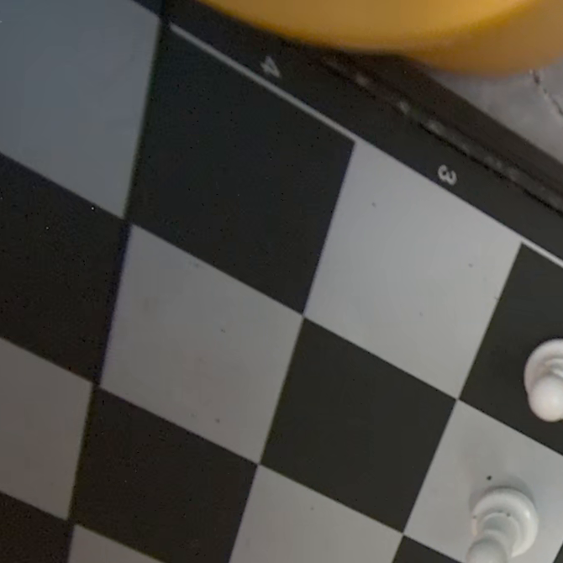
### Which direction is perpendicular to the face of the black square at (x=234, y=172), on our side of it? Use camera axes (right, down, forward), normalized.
(-0.51, 0.07, -0.85)

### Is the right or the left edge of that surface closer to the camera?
The right edge

